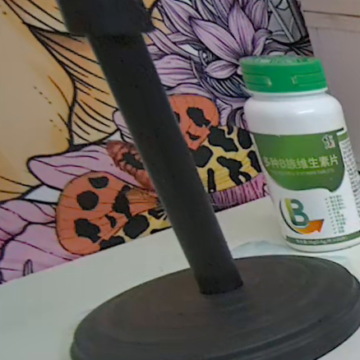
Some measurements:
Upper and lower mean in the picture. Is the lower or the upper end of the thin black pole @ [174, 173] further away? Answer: Lower
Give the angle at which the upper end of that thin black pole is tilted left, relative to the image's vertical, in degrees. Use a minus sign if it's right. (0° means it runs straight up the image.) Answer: 23
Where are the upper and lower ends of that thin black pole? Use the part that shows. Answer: [115, 34] and [225, 292]
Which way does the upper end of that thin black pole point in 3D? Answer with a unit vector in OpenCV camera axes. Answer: x=-0.24, y=-0.90, z=-0.36
